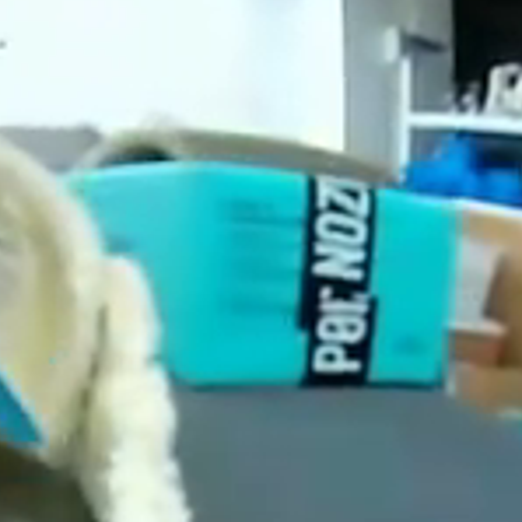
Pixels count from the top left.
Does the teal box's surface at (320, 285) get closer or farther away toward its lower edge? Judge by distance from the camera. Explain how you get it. Normal (right, down, forward): x=0.51, y=0.12, z=-0.85
Result: farther away
